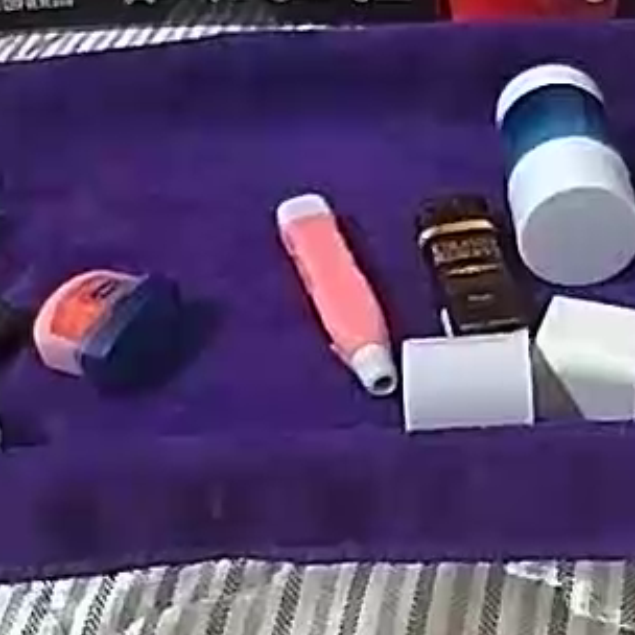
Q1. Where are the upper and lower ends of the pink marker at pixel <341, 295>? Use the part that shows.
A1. <295, 195> and <387, 395>

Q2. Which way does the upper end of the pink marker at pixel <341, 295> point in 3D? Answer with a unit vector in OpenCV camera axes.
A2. (-0.27, -0.62, 0.74)

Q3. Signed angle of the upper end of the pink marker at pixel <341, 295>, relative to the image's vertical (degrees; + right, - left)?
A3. -25

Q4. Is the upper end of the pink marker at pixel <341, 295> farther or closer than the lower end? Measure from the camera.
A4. farther

